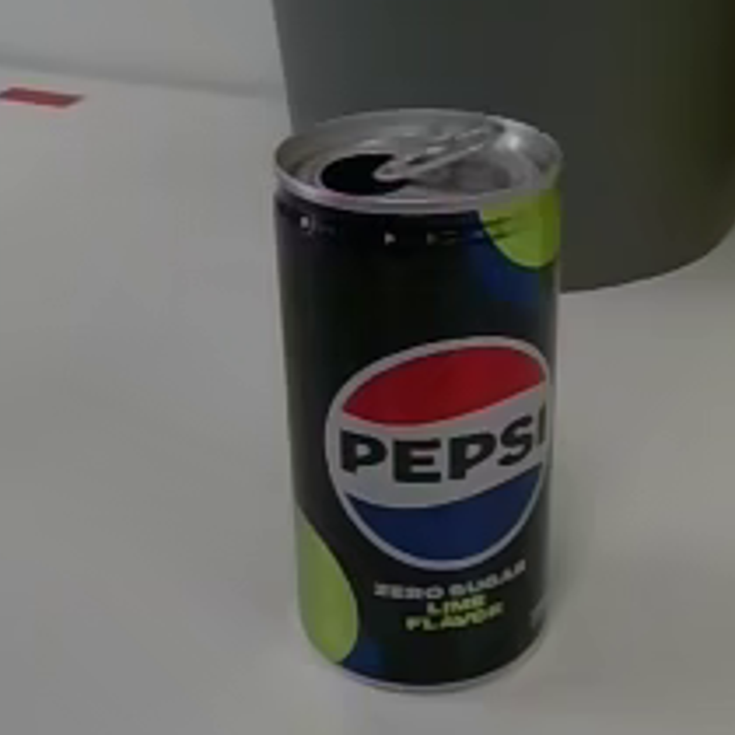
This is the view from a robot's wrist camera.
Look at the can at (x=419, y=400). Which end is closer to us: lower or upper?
Upper.
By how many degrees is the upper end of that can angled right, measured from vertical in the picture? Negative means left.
-1
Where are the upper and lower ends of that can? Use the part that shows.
(x=413, y=115) and (x=425, y=687)
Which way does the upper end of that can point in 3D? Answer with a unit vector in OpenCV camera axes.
(-0.03, -0.90, -0.44)
